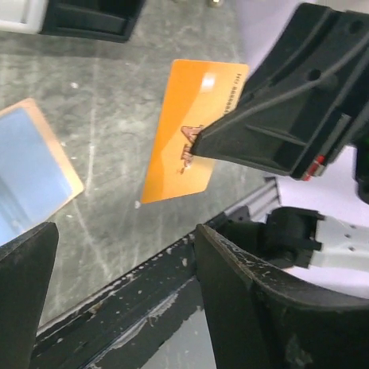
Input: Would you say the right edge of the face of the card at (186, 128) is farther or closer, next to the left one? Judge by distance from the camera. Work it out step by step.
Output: Normal (right, down, forward): (0.60, 0.52, -0.61)
Result: Farther
